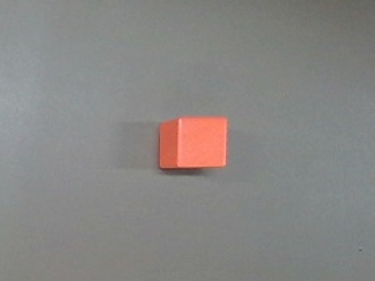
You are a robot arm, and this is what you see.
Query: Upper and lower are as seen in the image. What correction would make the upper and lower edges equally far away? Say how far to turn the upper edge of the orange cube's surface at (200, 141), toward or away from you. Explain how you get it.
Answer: Normal (right, down, forward): [0.34, -0.04, -0.94]
Result: turn it toward me by 2°
